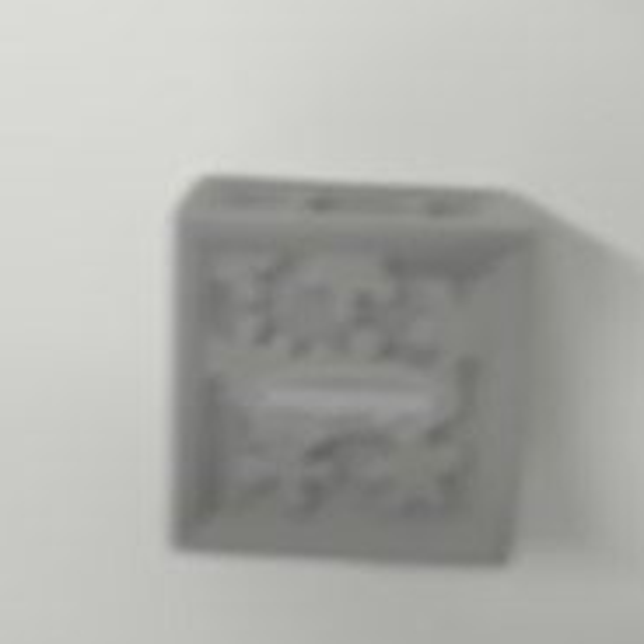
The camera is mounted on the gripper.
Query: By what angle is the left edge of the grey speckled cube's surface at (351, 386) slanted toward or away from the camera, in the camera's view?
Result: 1 deg toward
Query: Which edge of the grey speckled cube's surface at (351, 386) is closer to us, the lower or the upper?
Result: upper
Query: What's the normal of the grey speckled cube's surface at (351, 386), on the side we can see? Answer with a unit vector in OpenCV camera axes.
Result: [0.00, 0.16, -0.99]
